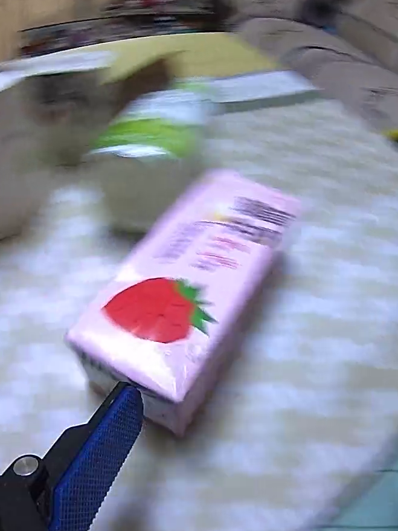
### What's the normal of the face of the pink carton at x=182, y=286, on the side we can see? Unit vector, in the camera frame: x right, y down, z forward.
[0.04, -0.67, -0.74]

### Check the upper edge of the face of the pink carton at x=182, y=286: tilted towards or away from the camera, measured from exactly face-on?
away

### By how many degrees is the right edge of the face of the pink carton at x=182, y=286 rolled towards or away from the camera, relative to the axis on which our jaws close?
12 degrees away

